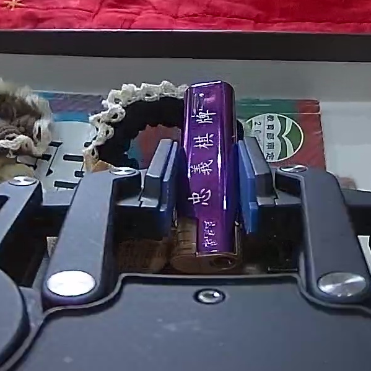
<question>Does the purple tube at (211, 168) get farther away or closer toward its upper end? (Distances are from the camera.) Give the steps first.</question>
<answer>Ends: upper (211, 82); lower (212, 254)
Axis, lower to upper (right, down, forward): (0.04, -0.76, 0.65)
Result: farther away</answer>
